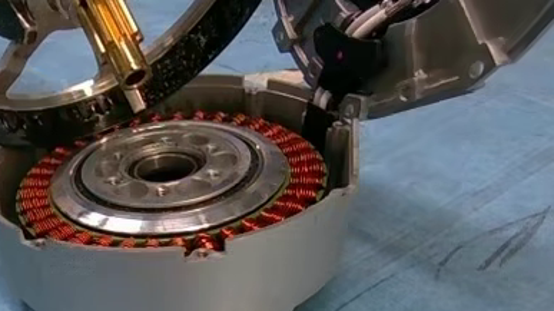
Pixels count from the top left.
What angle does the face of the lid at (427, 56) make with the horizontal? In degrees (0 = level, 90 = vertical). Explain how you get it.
Normal (right, down, forward): (-0.76, 0.09, -0.65)
Up: (0.03, -0.88, -0.47)
Result: 78°
